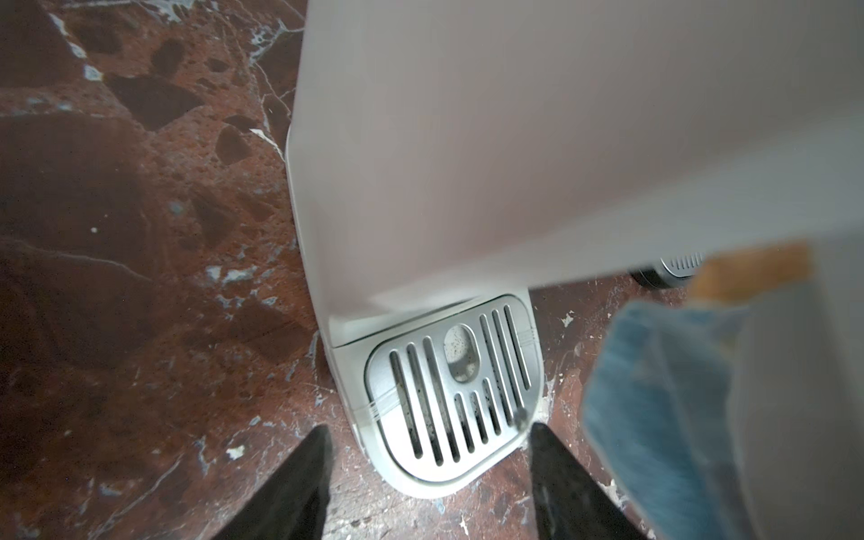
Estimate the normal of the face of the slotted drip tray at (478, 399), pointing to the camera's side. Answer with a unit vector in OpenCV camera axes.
(0.41, -0.09, -0.91)
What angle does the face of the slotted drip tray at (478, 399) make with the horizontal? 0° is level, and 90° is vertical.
5°.
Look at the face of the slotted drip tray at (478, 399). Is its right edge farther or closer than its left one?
Farther.
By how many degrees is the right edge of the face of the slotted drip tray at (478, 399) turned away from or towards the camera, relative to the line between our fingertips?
24° away from the camera.
